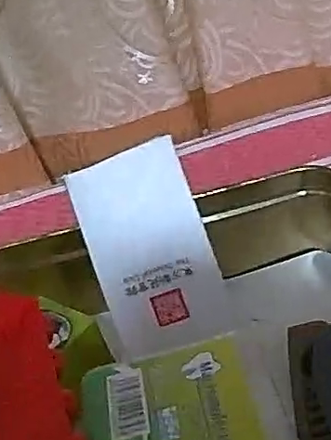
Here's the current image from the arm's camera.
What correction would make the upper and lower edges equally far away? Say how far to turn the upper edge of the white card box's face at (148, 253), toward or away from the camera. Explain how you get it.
Normal (right, down, forward): x=-0.03, y=-0.08, z=-1.00
Result: turn it 1° toward the camera
